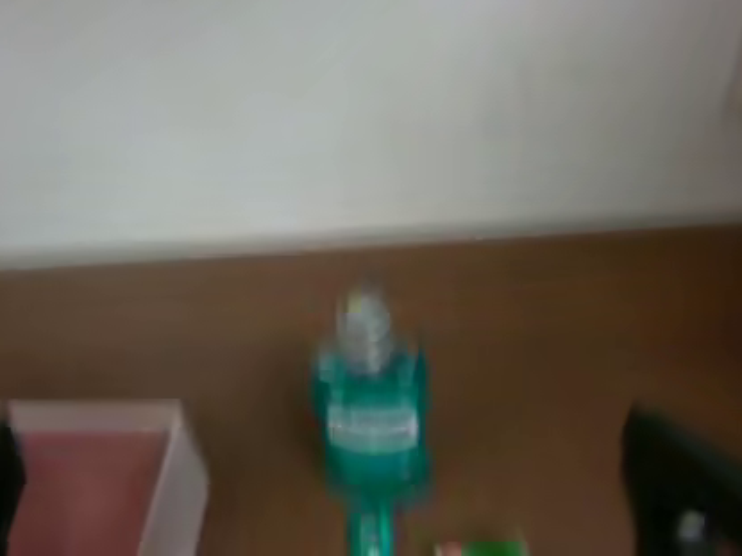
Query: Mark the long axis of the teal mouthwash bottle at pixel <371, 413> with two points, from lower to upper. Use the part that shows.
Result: <381, 555> and <362, 288>
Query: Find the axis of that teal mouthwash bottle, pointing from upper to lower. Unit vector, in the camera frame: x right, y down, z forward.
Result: x=0.05, y=0.81, z=0.58
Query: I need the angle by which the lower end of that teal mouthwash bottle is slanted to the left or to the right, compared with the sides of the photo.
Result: Right by 4 deg
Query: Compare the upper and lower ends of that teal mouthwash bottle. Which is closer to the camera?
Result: Upper
